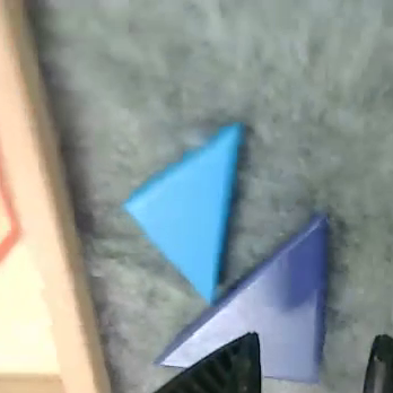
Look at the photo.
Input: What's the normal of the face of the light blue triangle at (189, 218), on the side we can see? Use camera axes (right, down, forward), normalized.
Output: (-0.20, 0.39, -0.90)
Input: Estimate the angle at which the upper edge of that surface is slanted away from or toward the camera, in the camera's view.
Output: Toward the camera by 26°
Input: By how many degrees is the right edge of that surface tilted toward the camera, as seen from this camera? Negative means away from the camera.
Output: 14
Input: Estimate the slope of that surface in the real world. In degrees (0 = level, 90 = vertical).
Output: 1°
